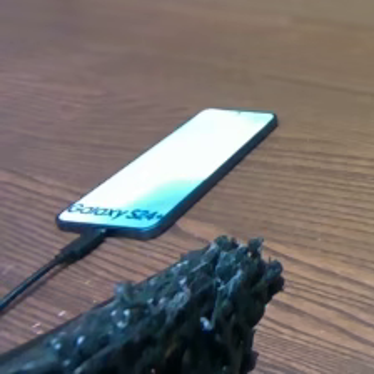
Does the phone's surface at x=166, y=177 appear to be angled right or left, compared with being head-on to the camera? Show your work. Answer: Normal (right, down, forward): x=-0.27, y=-0.81, z=-0.51
Result: left
